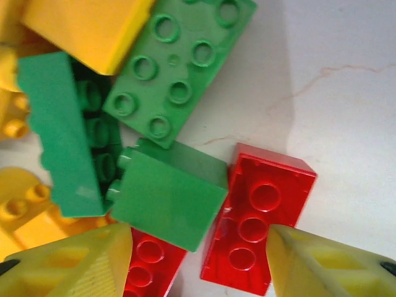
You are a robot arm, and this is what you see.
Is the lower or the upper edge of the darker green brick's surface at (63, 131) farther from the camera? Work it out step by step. Normal (right, down, forward): x=-0.11, y=0.28, z=-0.95
Result: lower
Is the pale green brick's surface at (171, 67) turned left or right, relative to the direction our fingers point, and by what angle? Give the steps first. Normal (right, down, forward): x=-0.07, y=0.29, z=-0.95
Fingers: x=0.01, y=-0.45, z=0.89
Result: 4° left
